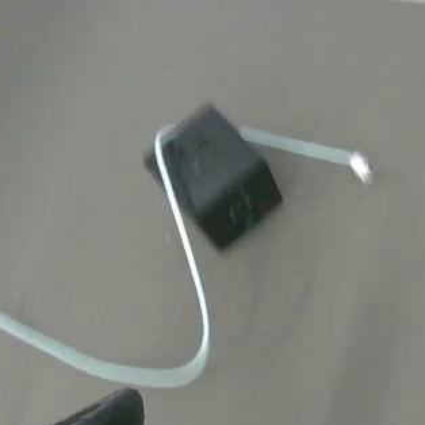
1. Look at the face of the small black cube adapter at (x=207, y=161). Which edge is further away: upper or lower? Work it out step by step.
Normal (right, down, forward): (-0.31, -0.46, -0.83)
Result: Upper
